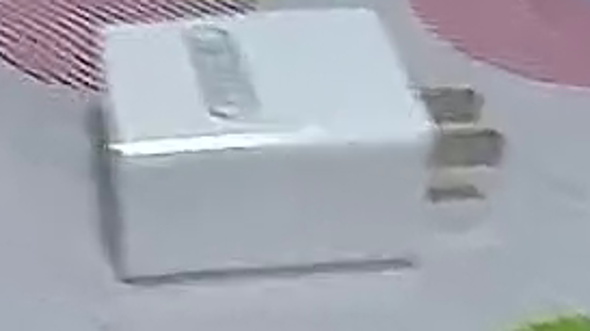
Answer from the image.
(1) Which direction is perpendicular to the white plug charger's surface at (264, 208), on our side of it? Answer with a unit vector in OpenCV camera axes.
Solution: (0.15, 0.53, -0.84)
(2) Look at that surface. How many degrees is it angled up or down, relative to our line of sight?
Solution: 34 deg down
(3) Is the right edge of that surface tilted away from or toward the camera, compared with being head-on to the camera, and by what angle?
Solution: 9 deg away
